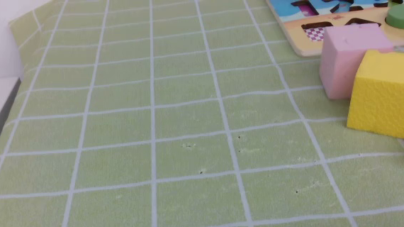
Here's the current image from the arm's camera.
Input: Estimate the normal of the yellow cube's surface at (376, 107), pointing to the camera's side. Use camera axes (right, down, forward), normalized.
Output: (-0.45, 0.52, -0.73)
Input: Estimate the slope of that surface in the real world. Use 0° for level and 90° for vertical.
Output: 89°
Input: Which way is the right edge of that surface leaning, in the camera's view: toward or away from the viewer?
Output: toward the viewer
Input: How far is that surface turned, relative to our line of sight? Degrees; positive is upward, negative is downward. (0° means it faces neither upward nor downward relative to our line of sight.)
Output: -31
